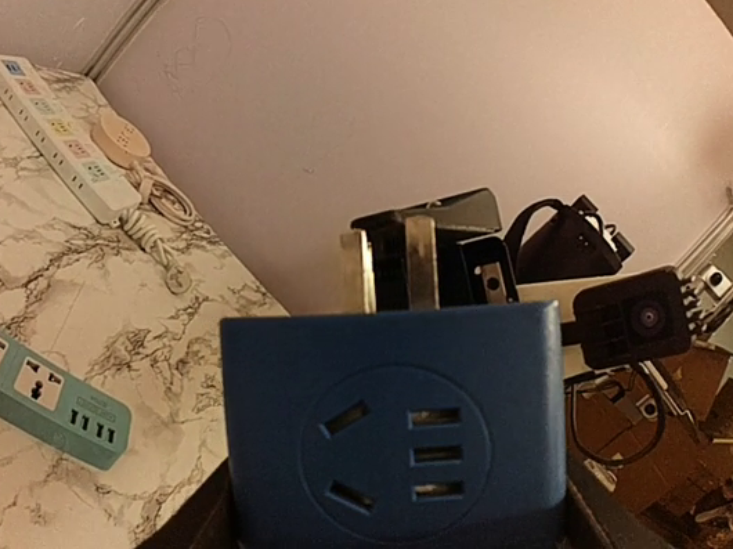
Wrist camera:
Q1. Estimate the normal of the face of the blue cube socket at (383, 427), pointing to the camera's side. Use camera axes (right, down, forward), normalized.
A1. [-0.07, -0.10, -0.99]

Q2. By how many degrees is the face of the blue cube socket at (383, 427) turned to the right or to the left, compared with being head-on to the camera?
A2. Left by 2 deg

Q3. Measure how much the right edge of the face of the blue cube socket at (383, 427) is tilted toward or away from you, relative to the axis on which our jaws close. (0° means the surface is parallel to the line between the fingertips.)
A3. 0 deg

